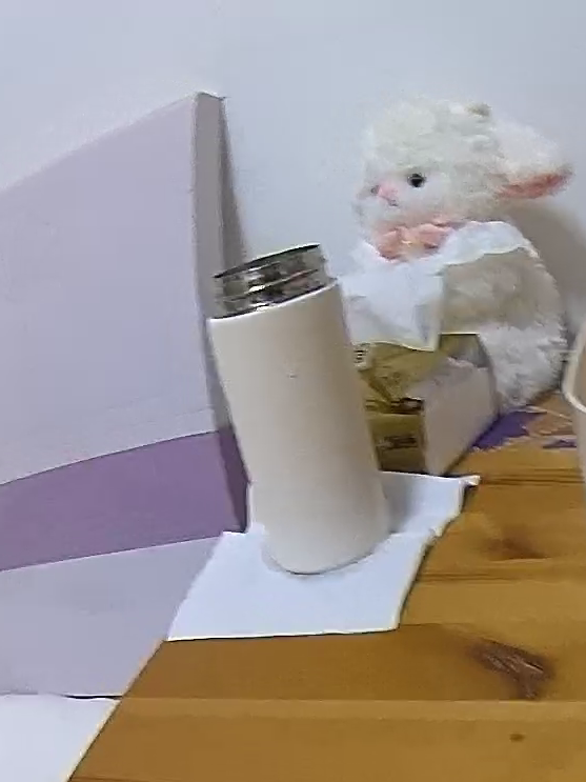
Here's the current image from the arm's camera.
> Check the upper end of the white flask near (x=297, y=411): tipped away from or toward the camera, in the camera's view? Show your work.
Ends: upper (x=259, y=257); lower (x=344, y=564)
Axis, lower to upper (right, down, forward): [-0.29, -0.93, -0.24]
Result: Toward.
